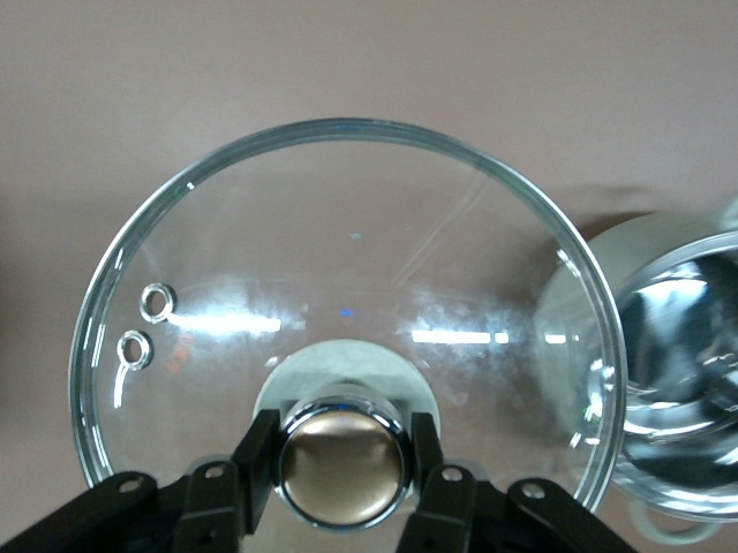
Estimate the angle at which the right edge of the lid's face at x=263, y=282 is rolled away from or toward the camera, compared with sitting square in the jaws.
4° away from the camera

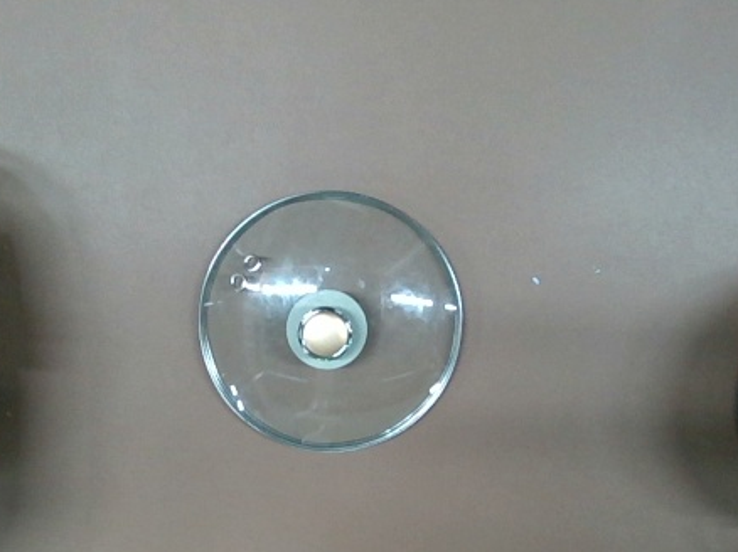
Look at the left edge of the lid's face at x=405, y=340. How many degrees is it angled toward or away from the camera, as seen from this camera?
5° toward the camera

